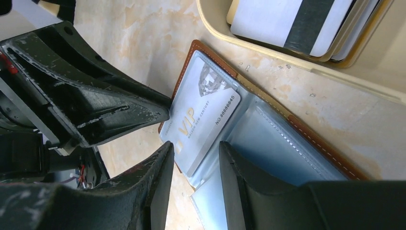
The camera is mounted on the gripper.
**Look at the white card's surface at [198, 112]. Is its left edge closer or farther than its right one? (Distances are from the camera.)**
farther

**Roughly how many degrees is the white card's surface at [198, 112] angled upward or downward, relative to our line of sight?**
down by 1 deg

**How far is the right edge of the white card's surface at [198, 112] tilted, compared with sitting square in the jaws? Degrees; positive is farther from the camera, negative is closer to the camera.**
-49

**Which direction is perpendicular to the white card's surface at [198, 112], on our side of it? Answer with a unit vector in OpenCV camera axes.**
[-0.75, 0.02, -0.66]

